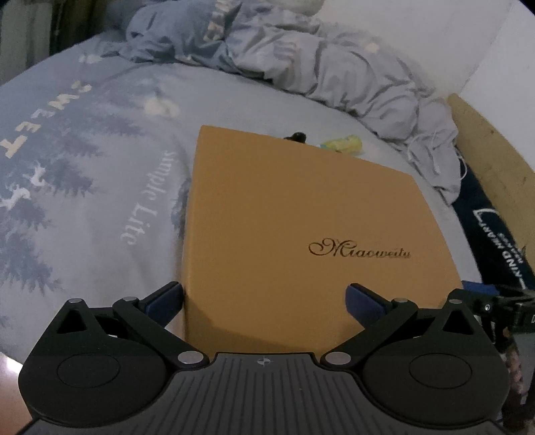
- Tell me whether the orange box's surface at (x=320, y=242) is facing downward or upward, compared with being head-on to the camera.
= Up.
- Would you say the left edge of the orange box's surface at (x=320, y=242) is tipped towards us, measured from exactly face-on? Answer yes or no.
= Yes.
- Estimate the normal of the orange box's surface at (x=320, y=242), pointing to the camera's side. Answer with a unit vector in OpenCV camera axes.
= [0.29, -0.60, -0.75]
